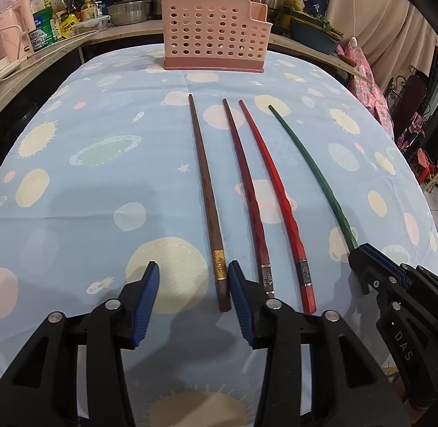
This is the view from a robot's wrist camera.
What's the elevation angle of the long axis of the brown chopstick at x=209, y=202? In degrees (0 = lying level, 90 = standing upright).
0 degrees
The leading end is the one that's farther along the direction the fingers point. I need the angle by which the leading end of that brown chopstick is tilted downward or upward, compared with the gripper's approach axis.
46 degrees up
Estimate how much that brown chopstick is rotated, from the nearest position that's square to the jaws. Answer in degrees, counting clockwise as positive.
-8
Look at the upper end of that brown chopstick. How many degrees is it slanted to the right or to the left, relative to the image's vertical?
9 degrees left
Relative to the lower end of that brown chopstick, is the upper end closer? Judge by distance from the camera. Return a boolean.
False
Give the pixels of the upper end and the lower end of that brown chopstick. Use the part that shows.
x=189, y=94 and x=225, y=311
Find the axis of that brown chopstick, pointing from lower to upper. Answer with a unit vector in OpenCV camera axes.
x=-0.16, y=-0.88, z=0.46
